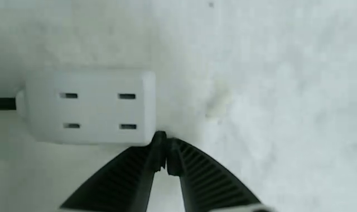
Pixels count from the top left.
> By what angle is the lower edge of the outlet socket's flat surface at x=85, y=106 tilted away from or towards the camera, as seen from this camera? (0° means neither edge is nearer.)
away from the camera by 16°
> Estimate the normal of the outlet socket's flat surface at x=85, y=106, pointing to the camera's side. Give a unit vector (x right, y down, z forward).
x=-0.07, y=0.25, z=-0.97
